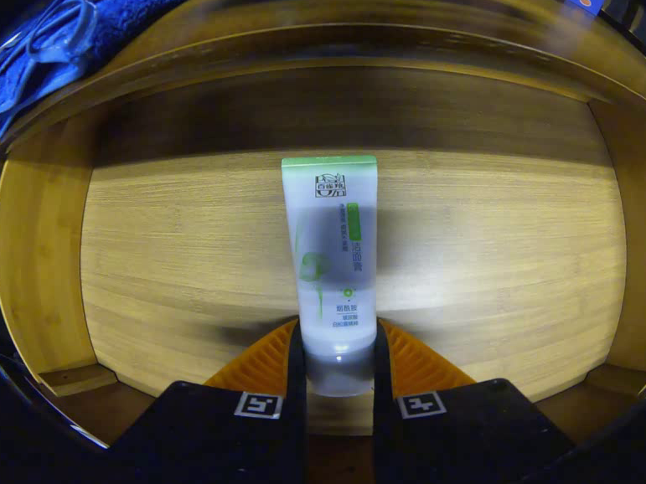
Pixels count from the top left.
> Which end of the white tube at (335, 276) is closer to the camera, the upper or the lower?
the upper end
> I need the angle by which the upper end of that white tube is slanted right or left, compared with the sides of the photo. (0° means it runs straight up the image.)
3 degrees left
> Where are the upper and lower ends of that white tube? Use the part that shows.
(329, 156) and (342, 396)
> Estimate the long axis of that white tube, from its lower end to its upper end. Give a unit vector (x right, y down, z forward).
x=-0.05, y=-0.98, z=-0.22
